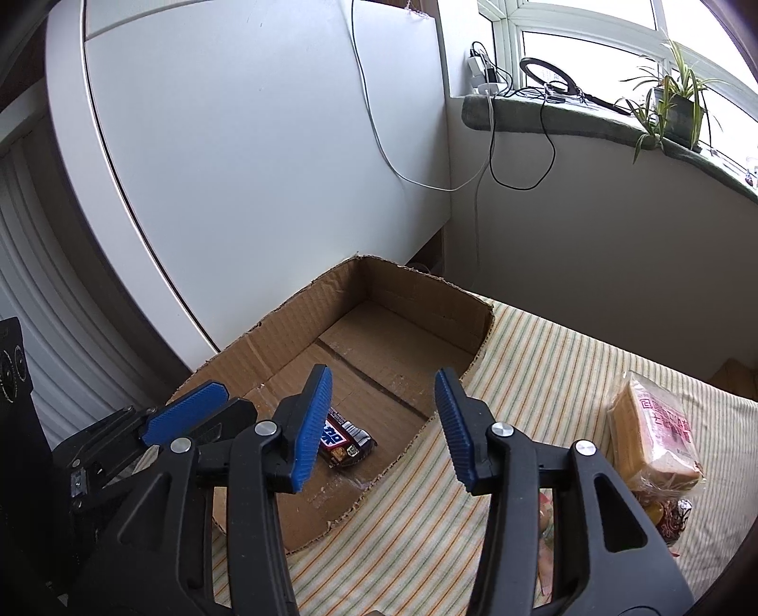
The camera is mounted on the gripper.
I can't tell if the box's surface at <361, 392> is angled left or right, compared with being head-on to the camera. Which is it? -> Left
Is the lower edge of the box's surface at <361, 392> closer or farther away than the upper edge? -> Closer
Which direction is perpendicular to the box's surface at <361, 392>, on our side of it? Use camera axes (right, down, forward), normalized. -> (-0.14, -0.72, -0.68)
